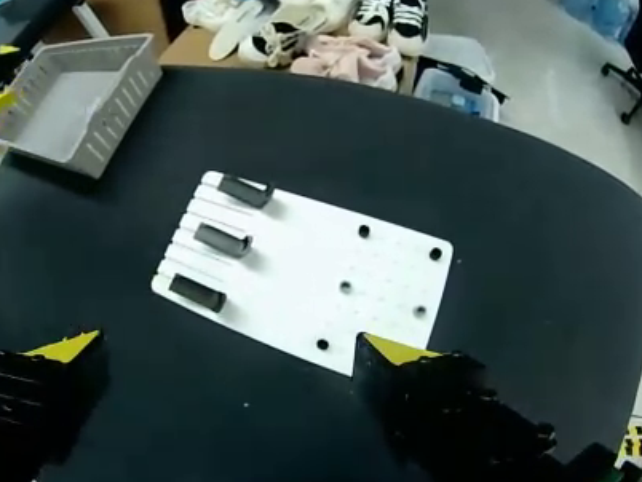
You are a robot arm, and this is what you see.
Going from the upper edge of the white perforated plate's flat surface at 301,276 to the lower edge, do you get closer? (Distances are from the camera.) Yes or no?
yes
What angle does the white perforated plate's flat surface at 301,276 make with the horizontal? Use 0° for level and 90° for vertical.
0°
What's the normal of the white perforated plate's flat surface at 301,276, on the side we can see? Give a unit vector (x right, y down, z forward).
[-0.04, -0.31, -0.95]
